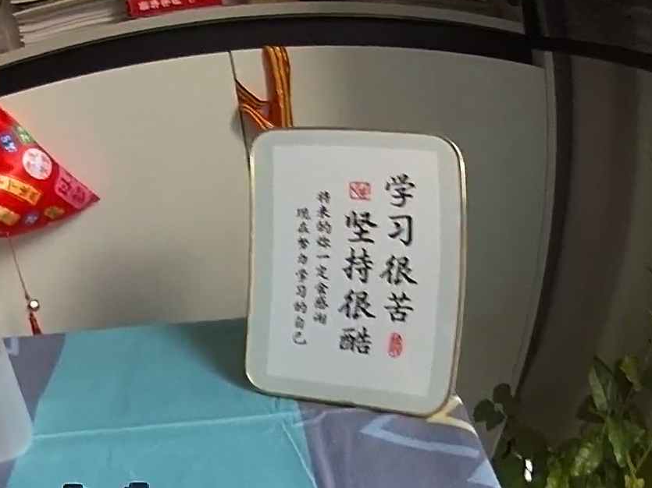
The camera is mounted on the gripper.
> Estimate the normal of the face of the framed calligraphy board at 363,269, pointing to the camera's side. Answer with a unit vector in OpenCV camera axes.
x=-0.10, y=-0.08, z=-0.99
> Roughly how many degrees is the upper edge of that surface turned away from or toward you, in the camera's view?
away from me by 2°
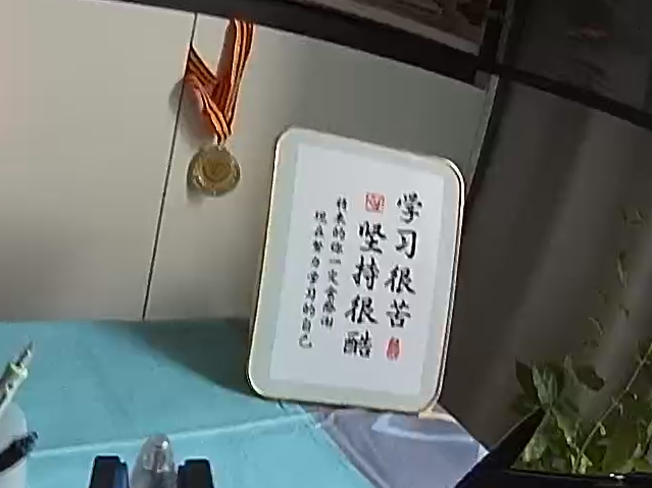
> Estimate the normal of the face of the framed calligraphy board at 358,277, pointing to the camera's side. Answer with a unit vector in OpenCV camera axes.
x=0.35, y=-0.08, z=-0.94
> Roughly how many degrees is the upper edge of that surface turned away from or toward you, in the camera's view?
away from me by 1°
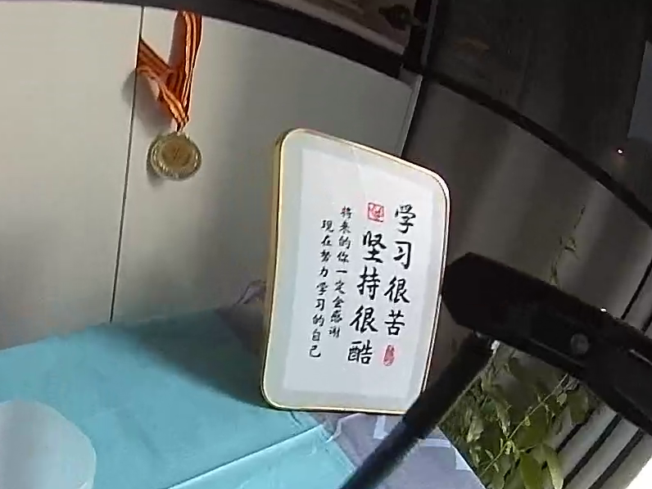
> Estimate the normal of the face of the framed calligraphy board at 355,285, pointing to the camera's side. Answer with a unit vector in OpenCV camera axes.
x=0.54, y=0.04, z=-0.84
